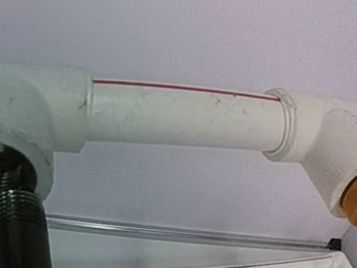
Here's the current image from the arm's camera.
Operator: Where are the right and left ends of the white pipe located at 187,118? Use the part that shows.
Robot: 284,129 and 88,110
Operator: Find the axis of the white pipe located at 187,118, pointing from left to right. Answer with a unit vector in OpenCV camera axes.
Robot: x=0.94, y=0.07, z=0.34
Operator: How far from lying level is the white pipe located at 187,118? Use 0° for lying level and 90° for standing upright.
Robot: 0 degrees
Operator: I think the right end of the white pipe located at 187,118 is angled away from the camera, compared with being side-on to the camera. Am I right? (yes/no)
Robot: yes
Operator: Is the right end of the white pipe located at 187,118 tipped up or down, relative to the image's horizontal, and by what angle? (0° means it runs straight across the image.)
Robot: 6 degrees down
